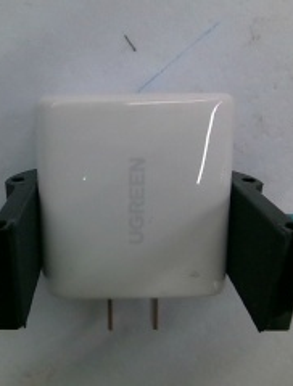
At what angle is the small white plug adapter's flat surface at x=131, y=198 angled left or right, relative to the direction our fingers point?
1° left
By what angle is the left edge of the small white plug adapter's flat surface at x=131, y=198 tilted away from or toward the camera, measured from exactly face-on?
4° toward the camera
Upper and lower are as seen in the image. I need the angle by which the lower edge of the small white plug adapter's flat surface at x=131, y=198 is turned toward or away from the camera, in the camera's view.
11° away from the camera
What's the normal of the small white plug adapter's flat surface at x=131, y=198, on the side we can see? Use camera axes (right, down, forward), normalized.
(0.11, 0.18, -0.98)
